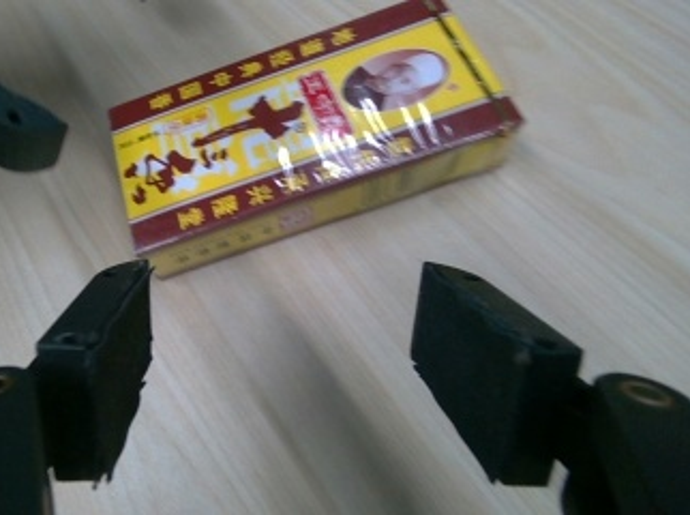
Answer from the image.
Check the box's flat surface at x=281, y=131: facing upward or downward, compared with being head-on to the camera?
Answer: upward
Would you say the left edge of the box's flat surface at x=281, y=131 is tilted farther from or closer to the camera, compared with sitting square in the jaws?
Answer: farther from the camera
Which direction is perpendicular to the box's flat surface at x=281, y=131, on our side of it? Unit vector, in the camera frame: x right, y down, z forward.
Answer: [0.03, -0.36, -0.93]
